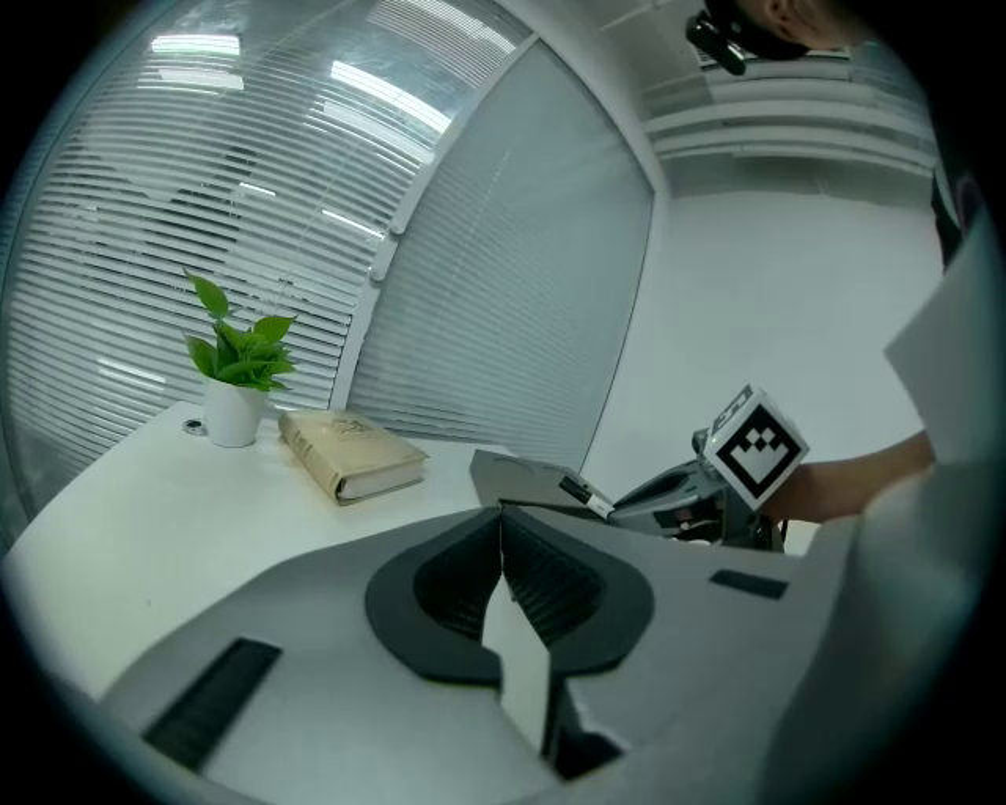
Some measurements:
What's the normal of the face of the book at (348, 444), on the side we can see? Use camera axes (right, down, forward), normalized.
(0.30, -0.95, -0.10)
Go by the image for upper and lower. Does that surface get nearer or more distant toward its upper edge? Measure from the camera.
More distant.
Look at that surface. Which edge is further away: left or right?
The right edge.
